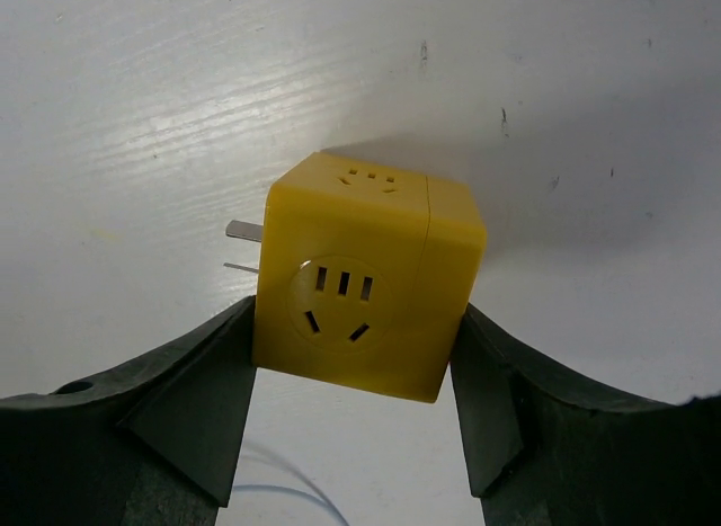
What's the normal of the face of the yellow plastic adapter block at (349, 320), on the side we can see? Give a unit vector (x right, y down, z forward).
[-0.09, 0.35, -0.93]

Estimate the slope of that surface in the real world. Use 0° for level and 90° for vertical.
4°.

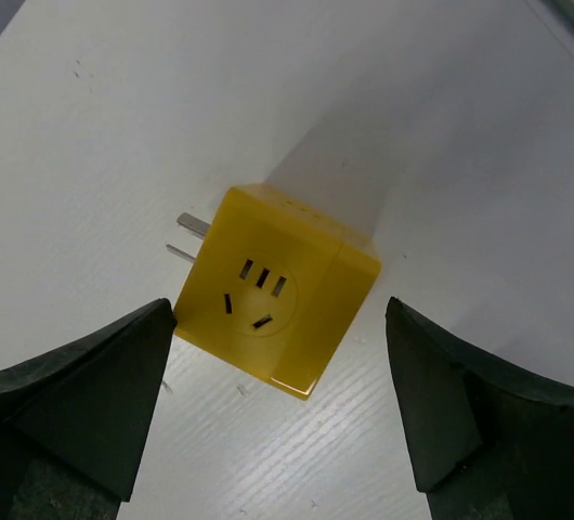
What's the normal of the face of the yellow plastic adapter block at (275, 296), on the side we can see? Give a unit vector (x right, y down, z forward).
[-0.10, 0.20, -0.97]

